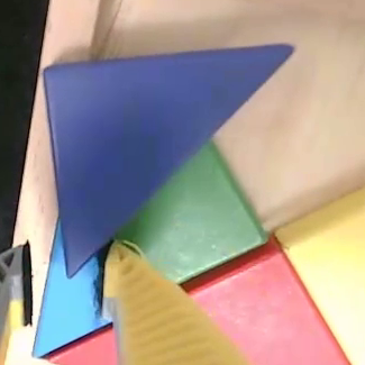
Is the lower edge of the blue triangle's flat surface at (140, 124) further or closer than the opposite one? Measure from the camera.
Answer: further
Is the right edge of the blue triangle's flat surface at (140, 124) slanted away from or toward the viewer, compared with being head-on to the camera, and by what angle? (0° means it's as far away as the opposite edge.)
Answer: away by 11°
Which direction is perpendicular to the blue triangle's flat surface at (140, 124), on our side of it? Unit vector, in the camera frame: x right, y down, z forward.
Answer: [0.25, 0.39, -0.89]
